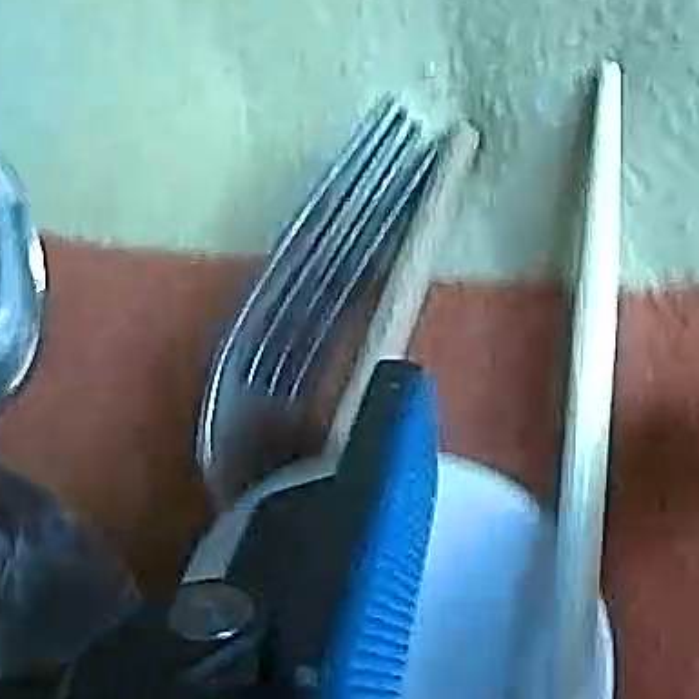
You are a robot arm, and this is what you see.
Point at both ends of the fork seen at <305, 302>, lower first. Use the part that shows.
<205, 498> and <410, 106>

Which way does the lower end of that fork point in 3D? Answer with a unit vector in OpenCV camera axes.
(-0.44, 0.87, -0.21)

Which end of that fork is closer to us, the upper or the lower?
Lower.

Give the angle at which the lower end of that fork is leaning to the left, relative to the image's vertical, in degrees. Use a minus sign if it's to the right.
28

